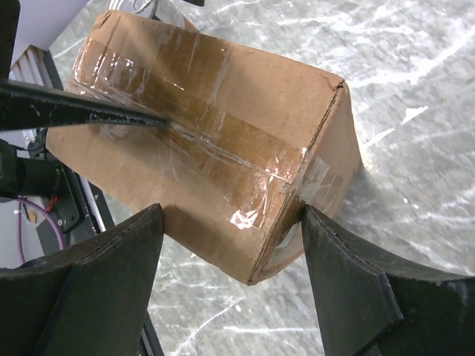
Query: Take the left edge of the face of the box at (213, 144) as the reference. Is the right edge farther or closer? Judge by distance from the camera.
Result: closer
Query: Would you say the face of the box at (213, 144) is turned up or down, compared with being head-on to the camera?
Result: up
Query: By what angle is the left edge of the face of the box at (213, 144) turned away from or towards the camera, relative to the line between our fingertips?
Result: away by 24 deg
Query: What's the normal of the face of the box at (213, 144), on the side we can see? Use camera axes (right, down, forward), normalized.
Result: (-0.43, -0.09, -0.90)
